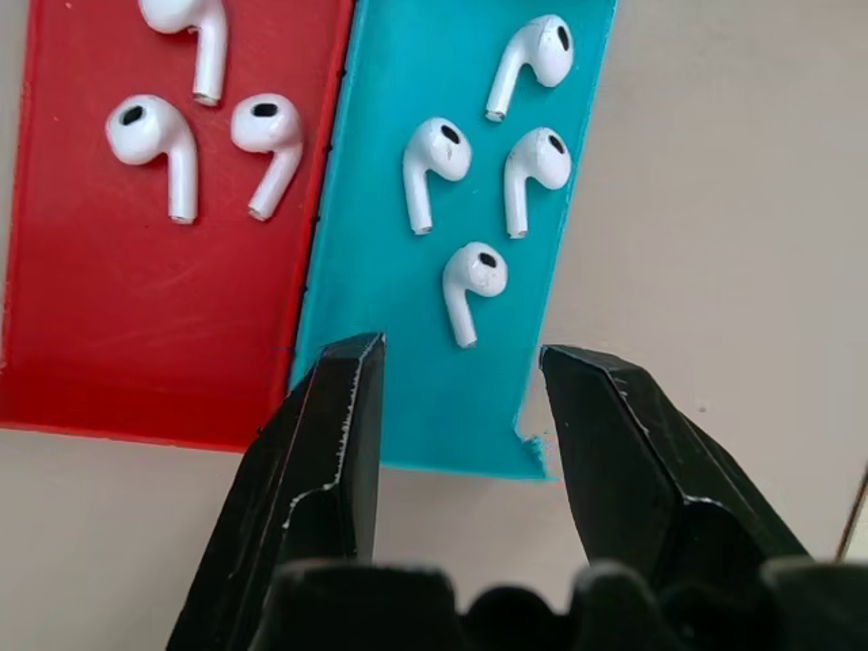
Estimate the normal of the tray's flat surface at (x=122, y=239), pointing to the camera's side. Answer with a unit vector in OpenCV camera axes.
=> [0.19, 0.17, -0.97]
